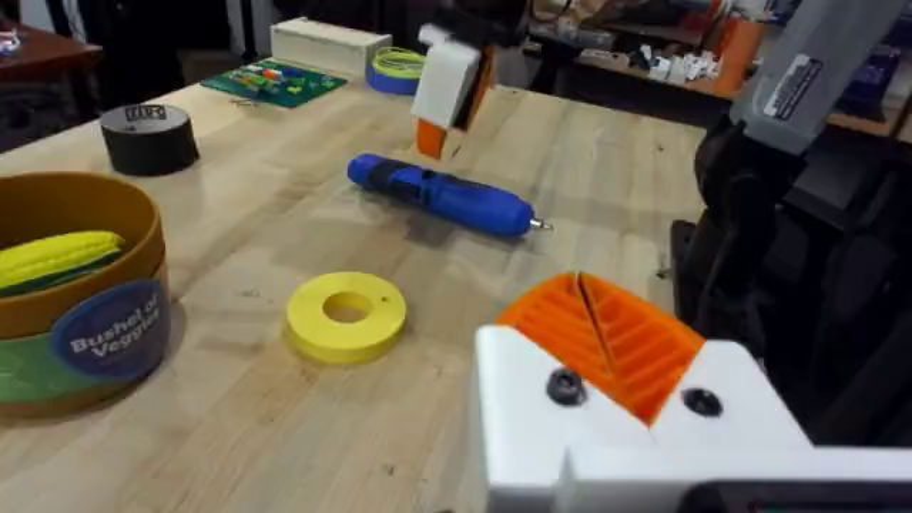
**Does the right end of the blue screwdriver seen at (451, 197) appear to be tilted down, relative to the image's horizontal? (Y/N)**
Y

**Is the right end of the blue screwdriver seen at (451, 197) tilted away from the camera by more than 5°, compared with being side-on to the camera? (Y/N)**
N

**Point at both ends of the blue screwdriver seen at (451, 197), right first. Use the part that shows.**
(551, 230) and (349, 163)

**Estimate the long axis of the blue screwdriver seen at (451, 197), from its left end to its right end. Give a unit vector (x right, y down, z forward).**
[0.89, 0.33, -0.31]

